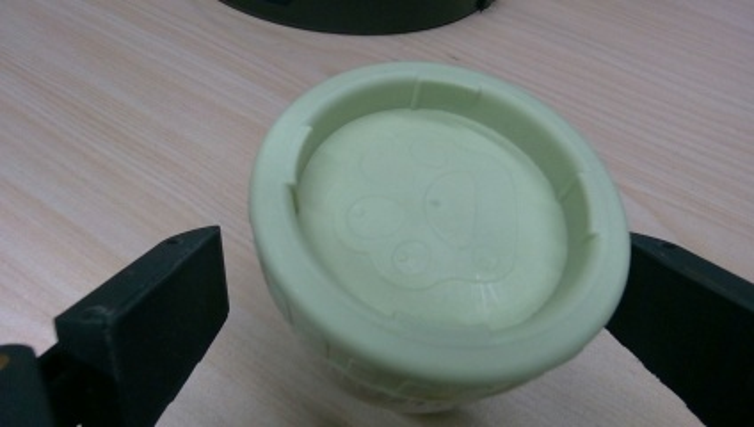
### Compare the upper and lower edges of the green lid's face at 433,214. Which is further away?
the upper edge

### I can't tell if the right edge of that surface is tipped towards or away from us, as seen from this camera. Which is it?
away from us

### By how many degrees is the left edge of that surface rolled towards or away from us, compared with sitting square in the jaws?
5° towards us

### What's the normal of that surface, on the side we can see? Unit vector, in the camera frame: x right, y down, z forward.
x=0.10, y=-0.52, z=-0.85

